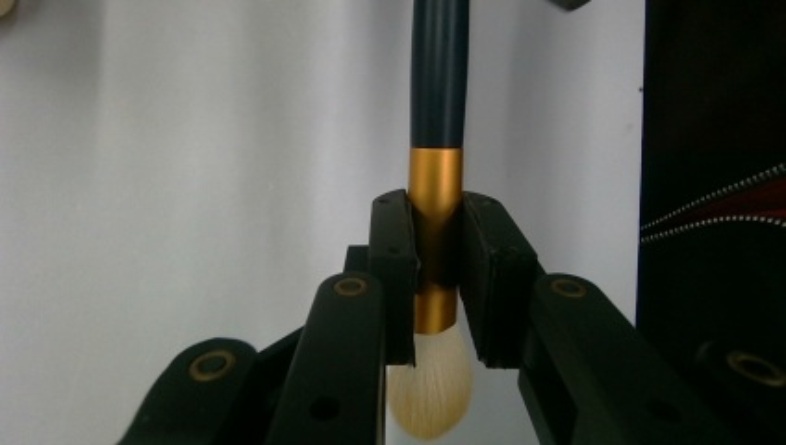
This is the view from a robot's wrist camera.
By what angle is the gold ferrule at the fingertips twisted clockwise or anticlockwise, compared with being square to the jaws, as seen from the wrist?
3° anticlockwise
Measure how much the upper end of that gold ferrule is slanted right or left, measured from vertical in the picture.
1° left
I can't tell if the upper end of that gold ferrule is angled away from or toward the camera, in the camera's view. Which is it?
toward
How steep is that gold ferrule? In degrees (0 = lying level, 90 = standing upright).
13°
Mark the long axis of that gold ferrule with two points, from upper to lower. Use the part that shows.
435,148 and 438,333
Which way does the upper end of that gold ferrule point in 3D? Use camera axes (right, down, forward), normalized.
[-0.04, -0.97, -0.25]
